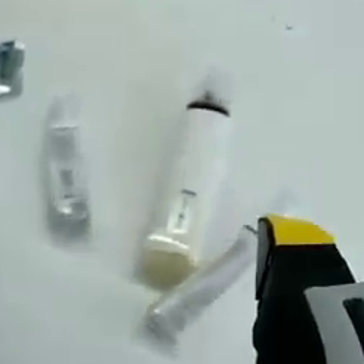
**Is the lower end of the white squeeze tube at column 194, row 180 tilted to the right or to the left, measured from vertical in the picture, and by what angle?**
15 degrees left.

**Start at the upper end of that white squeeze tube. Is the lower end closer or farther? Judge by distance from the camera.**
Closer.

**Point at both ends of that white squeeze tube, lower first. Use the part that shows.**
column 160, row 287 and column 218, row 70

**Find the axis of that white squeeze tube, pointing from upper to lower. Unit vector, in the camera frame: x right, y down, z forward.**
x=-0.23, y=0.82, z=-0.53

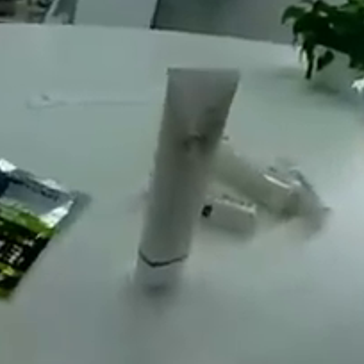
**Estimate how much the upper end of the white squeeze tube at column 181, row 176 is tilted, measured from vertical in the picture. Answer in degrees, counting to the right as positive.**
15

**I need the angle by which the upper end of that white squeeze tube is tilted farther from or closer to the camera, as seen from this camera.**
32 degrees closer.

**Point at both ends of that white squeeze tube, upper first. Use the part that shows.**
column 210, row 63 and column 152, row 289

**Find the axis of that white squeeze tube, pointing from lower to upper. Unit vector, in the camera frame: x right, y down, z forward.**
x=0.22, y=-0.84, z=-0.49

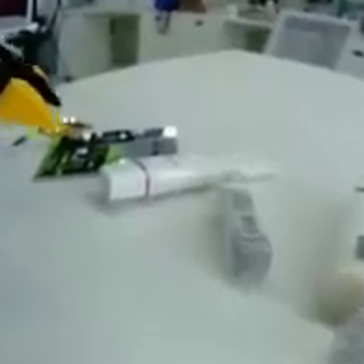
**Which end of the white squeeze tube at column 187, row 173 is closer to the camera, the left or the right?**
Left.

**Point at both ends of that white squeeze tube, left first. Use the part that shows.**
column 102, row 183 and column 272, row 166

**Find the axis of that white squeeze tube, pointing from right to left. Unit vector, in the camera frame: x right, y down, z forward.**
x=-0.87, y=0.09, z=-0.49

